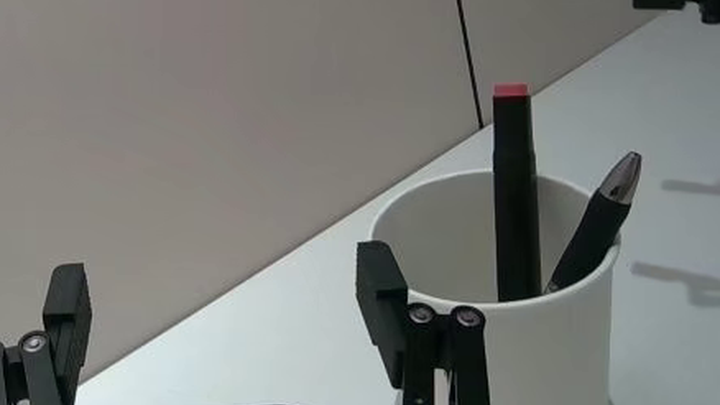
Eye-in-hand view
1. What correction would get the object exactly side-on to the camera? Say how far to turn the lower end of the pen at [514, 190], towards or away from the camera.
Turn it 6° towards the camera
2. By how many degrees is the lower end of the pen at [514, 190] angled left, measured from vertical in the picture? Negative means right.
-2
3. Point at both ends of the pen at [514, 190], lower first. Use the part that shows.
[518, 302] and [511, 84]
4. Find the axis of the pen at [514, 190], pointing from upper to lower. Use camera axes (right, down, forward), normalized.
x=-0.01, y=0.99, z=0.13
